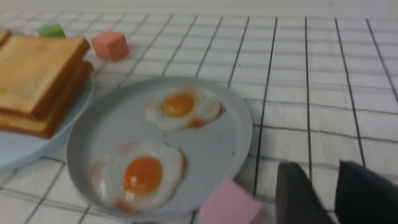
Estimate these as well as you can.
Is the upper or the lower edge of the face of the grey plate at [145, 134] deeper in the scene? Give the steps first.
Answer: Normal (right, down, forward): [-0.06, -0.75, -0.66]
Result: The upper edge
